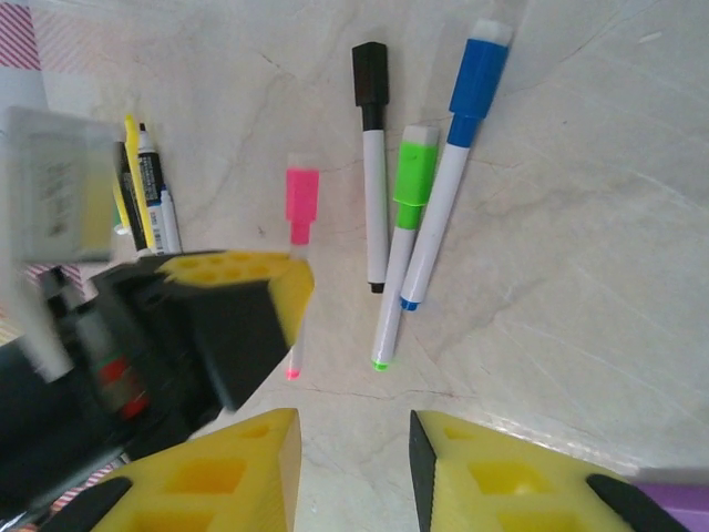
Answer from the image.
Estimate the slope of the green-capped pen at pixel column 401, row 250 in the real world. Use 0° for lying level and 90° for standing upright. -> 2 deg.
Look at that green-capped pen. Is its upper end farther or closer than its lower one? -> Closer.
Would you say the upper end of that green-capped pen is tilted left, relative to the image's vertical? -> Nope.
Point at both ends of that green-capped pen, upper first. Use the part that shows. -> column 425, row 126 and column 377, row 370
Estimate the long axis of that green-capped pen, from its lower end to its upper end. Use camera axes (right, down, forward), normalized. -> [0.13, -0.90, -0.40]
